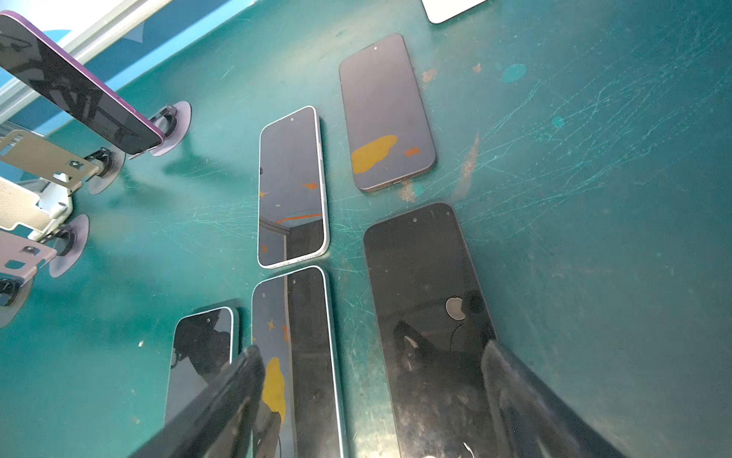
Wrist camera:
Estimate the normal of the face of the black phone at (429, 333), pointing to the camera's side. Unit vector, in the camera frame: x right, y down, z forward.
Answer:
x=-0.38, y=-0.26, z=-0.89
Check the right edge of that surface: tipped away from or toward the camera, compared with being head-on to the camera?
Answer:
Toward the camera
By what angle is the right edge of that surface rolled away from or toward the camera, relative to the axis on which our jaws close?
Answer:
23° toward the camera
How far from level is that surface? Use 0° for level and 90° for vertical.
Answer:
2°
